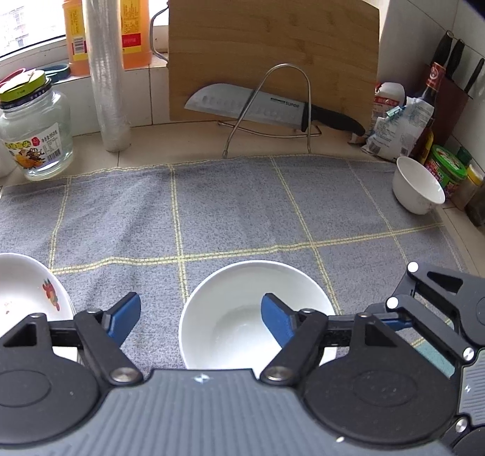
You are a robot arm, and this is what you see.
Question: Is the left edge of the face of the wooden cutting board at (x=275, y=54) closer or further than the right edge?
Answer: Closer.

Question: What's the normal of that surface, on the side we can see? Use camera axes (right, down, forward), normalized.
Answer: x=0.30, y=0.54, z=-0.78

